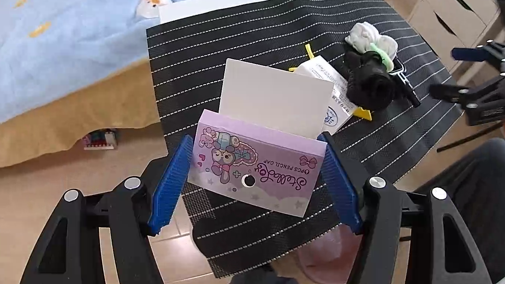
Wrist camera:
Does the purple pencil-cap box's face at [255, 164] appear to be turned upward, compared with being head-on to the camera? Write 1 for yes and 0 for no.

0

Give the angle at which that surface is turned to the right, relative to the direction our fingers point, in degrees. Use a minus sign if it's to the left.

-11

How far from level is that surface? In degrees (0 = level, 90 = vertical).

34°

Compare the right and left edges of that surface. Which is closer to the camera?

right

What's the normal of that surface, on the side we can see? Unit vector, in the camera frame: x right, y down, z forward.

(-0.18, 0.20, -0.96)

